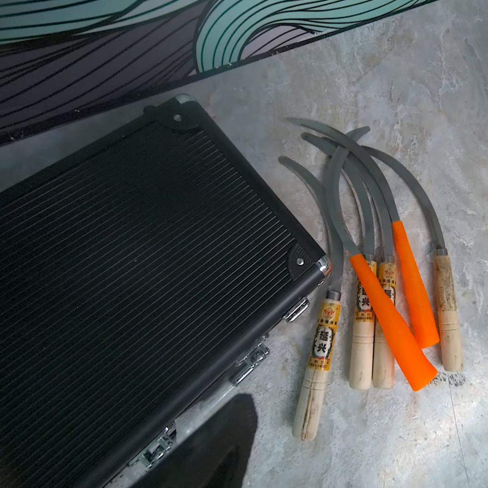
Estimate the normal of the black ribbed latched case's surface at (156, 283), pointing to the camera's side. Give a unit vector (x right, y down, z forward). x=-0.21, y=-0.19, z=-0.96
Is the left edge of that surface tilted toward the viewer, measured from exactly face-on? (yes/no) no
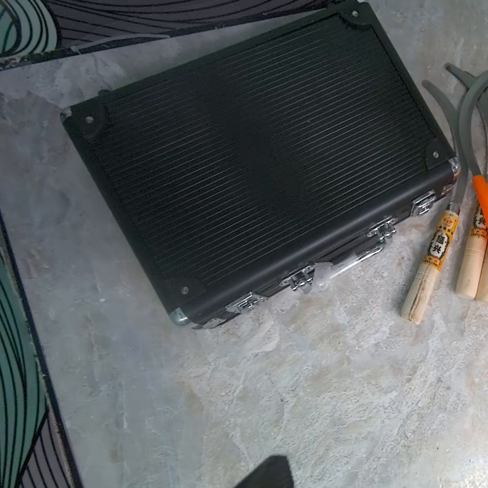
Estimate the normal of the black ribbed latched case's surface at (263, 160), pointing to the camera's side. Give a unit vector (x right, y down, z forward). x=-0.37, y=-0.24, z=-0.90
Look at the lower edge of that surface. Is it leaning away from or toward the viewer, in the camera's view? toward
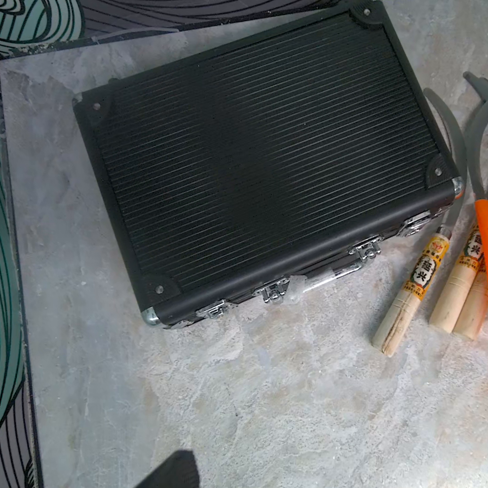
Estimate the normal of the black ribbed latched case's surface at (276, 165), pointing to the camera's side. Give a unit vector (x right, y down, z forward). x=-0.25, y=-0.25, z=-0.94
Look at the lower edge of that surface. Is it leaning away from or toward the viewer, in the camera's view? toward
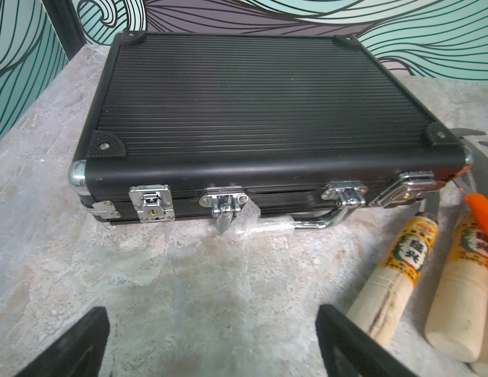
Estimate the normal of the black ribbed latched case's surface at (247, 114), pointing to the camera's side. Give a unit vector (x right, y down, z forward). x=0.18, y=-0.58, z=-0.79
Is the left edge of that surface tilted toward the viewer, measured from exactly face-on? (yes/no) yes
